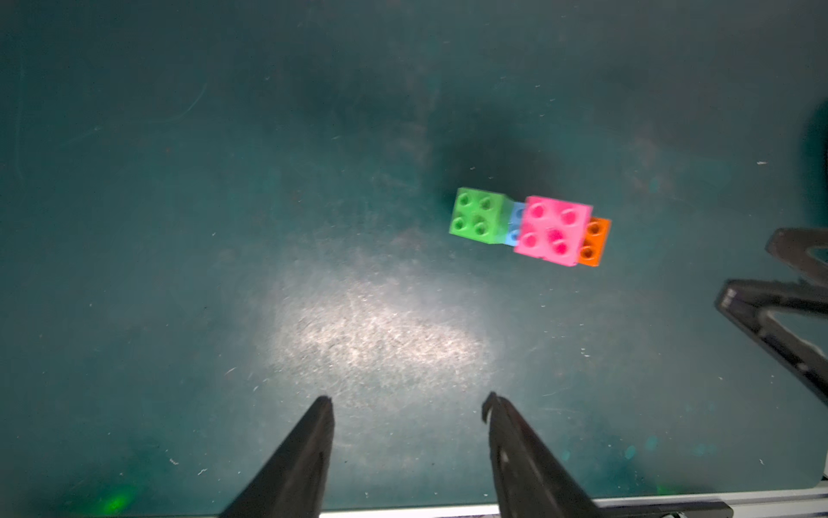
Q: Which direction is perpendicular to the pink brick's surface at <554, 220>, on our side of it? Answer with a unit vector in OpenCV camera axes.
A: x=-0.30, y=0.18, z=-0.94
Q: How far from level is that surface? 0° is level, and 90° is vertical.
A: 27 degrees
